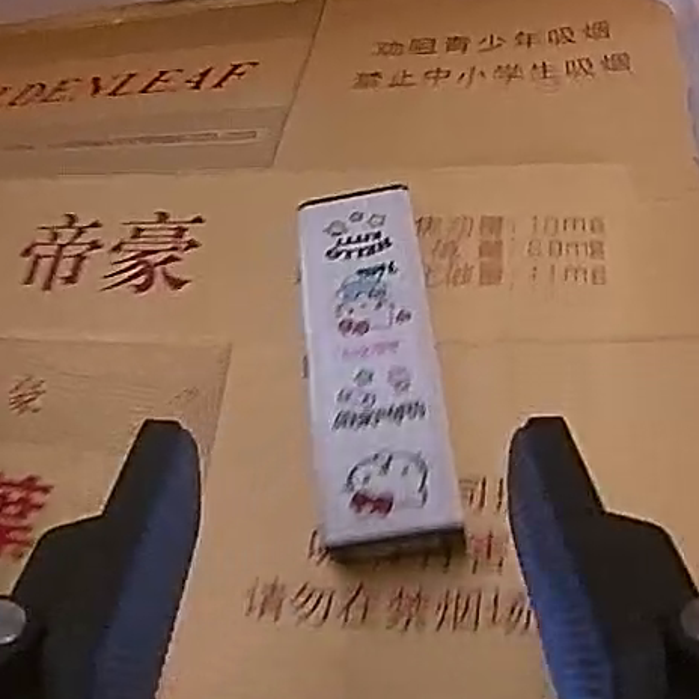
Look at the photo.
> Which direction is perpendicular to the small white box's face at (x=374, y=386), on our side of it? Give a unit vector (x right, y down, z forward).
x=-0.23, y=-0.50, z=-0.84
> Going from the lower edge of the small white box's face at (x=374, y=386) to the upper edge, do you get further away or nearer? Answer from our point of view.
further away
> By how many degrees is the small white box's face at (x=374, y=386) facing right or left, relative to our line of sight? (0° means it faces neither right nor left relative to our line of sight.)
13 deg left
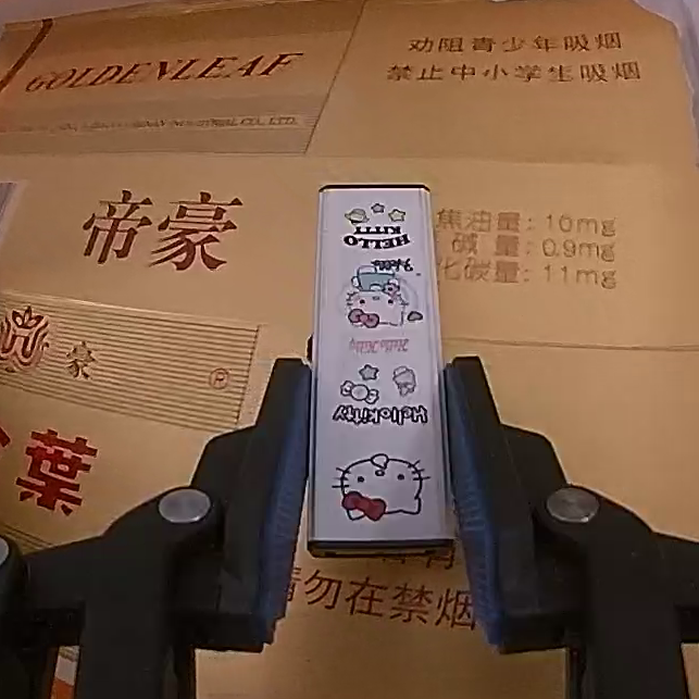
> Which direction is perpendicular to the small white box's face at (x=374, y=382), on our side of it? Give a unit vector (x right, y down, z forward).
x=-0.12, y=-0.40, z=-0.91
